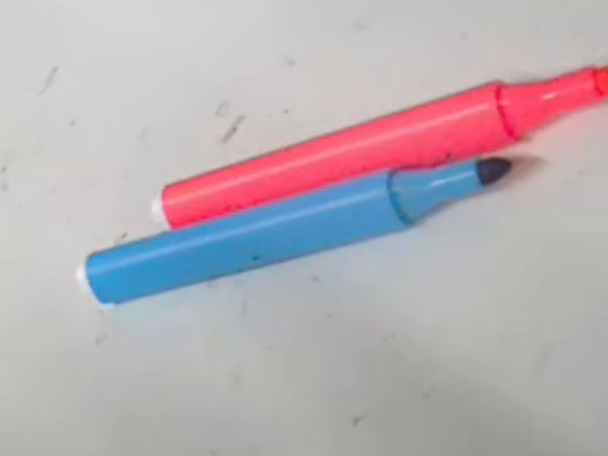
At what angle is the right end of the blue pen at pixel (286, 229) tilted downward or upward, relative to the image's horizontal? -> upward by 16 degrees
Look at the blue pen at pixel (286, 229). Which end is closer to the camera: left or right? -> the right end
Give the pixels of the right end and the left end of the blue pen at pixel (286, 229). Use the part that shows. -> (511, 166) and (86, 284)
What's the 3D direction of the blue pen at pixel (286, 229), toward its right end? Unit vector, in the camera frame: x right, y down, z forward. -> [0.89, -0.23, -0.39]
